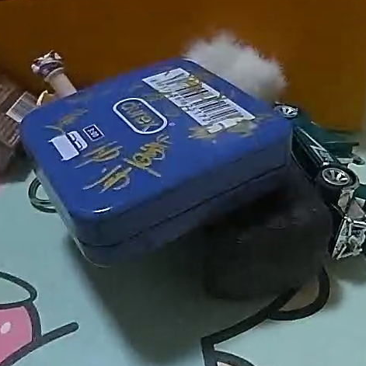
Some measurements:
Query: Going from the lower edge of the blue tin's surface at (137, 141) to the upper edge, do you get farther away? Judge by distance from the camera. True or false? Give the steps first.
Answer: Normal (right, down, forward): x=-0.09, y=-0.76, z=-0.65
Result: True
